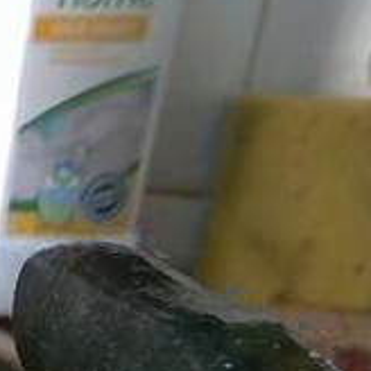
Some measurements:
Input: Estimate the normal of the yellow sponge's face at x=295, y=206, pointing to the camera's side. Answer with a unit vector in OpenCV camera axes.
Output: [0.11, 0.23, -0.97]
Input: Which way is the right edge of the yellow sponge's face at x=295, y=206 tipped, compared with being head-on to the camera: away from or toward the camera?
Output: away from the camera
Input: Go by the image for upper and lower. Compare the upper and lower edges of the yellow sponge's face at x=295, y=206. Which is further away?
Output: the lower edge
